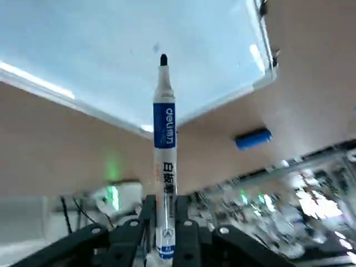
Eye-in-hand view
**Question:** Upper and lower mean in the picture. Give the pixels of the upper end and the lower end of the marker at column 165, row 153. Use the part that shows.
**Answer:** column 163, row 54 and column 167, row 259

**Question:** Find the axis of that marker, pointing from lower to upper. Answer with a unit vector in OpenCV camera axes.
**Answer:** x=-0.01, y=-1.00, z=-0.10

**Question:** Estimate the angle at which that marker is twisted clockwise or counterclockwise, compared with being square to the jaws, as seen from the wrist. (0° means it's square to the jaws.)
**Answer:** 0°

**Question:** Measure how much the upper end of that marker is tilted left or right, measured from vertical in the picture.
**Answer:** 1° left

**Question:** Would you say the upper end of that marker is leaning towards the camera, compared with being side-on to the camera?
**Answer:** yes

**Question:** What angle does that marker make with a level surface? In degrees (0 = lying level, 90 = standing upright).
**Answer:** 58°

